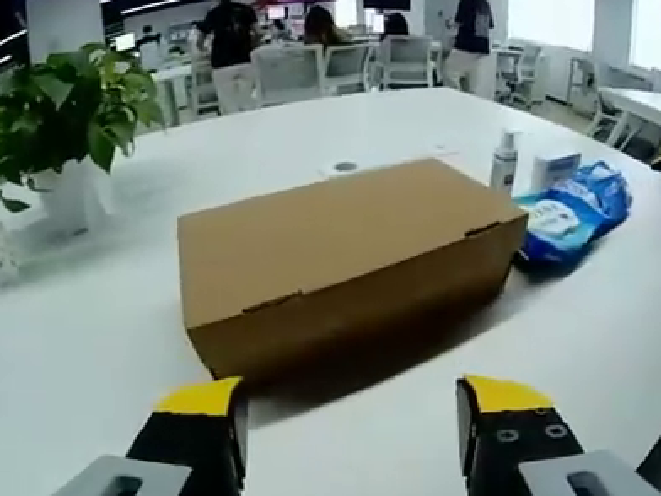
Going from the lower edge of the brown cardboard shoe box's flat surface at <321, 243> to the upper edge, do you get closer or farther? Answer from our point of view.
farther

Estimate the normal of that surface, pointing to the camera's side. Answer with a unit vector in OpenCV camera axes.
(-0.07, -0.80, -0.59)

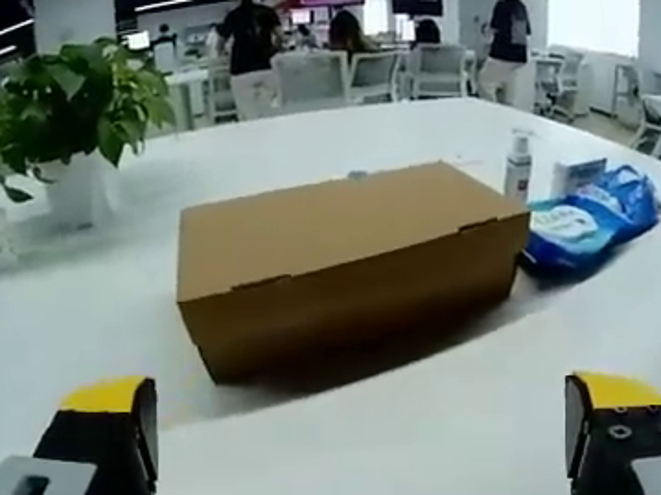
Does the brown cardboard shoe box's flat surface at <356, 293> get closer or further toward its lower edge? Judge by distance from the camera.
further

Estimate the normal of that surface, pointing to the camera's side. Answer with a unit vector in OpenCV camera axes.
(0.30, 0.51, -0.81)

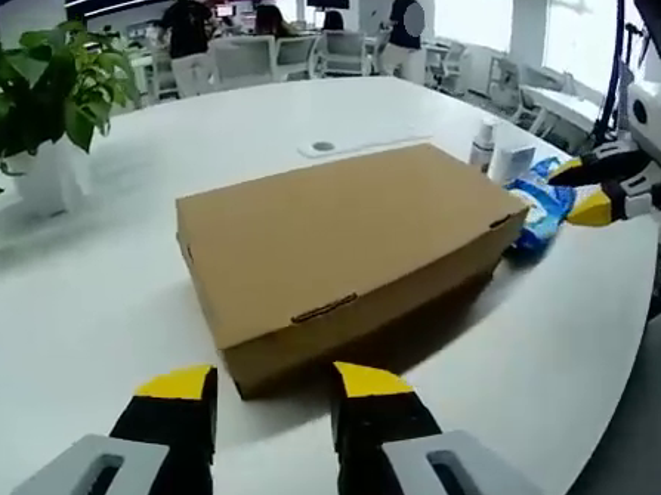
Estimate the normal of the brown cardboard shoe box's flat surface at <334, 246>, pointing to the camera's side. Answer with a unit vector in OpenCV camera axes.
(0.06, -0.74, -0.67)

